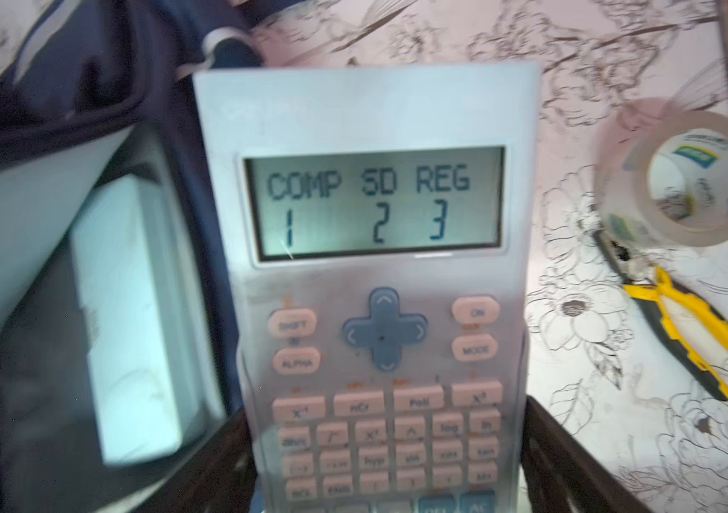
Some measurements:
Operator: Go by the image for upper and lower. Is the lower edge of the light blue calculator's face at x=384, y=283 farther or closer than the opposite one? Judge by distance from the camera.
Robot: farther
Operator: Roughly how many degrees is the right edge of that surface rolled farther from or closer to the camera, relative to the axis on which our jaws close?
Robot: 2 deg farther
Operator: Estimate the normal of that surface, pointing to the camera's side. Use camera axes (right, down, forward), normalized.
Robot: (-0.03, 0.23, -0.97)
